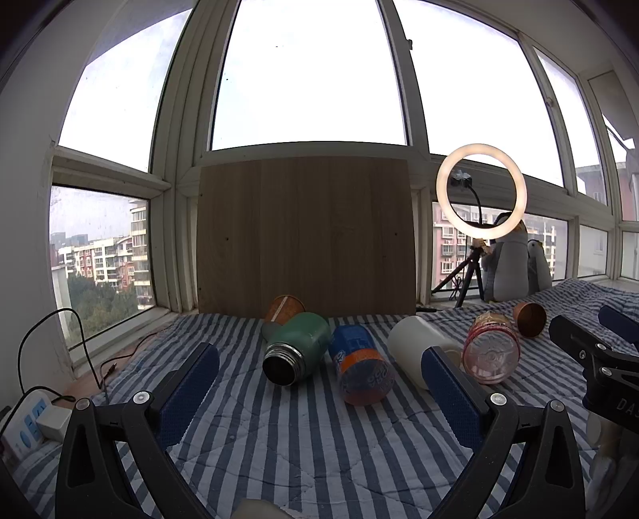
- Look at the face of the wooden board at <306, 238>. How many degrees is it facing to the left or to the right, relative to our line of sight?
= 4° left
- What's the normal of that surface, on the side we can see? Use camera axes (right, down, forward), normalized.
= (-0.02, 0.00, -1.00)
